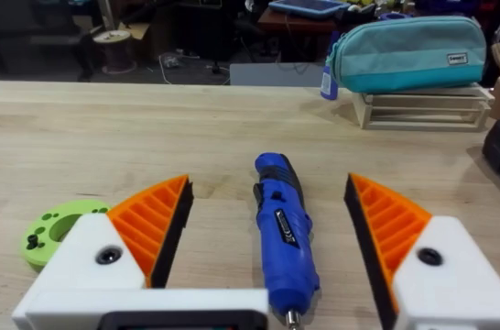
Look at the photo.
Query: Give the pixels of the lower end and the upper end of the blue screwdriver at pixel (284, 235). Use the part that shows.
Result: (297, 329) and (273, 152)
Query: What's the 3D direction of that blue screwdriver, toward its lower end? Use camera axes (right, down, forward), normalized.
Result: x=0.02, y=0.61, z=-0.79
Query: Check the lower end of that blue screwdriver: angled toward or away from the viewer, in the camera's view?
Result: Toward.
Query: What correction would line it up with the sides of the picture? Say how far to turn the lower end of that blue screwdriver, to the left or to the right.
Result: Turn it 8 deg left.
